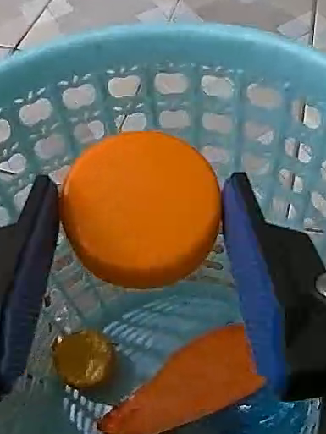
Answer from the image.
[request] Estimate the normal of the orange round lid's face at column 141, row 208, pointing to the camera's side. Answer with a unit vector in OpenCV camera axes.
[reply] x=0.03, y=-0.44, z=-0.90
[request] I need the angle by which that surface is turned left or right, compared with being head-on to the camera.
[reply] 0 degrees
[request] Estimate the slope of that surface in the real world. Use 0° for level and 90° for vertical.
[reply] 10 degrees
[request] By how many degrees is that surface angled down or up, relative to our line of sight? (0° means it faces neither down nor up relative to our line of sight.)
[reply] 27 degrees up
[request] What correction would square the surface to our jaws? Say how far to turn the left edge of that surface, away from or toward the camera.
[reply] turn it 1 degree toward the camera
